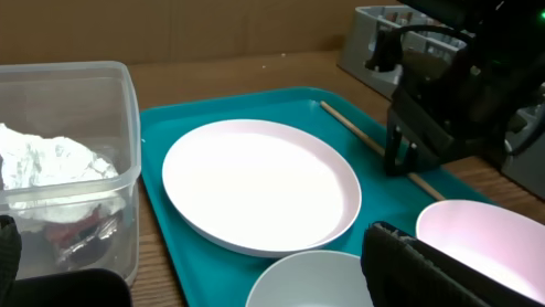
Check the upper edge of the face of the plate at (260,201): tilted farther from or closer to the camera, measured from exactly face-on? farther from the camera
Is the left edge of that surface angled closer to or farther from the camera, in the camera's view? closer to the camera
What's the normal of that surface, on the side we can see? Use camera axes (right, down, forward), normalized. (0.16, -0.79, -0.60)
